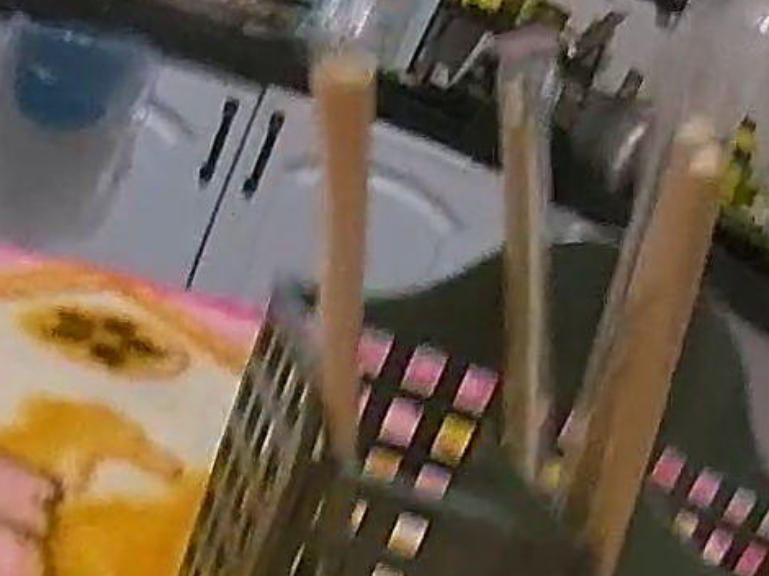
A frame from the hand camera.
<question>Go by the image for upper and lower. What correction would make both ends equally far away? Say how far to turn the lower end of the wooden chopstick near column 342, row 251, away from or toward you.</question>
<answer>turn it toward me by 35°</answer>
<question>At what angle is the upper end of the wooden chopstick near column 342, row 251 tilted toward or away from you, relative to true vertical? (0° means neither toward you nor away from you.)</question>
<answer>toward by 25°</answer>
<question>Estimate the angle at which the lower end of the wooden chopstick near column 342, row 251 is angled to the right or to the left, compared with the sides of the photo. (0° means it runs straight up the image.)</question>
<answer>left by 1°</answer>
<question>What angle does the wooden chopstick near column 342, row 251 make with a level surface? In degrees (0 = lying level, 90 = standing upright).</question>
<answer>60°</answer>
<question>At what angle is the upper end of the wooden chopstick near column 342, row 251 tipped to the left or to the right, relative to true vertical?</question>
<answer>left by 19°</answer>
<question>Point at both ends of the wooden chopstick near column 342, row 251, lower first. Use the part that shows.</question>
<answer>column 336, row 457 and column 346, row 49</answer>
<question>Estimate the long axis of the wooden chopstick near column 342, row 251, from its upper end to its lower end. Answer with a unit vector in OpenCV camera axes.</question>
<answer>(-0.06, 0.81, 0.58)</answer>
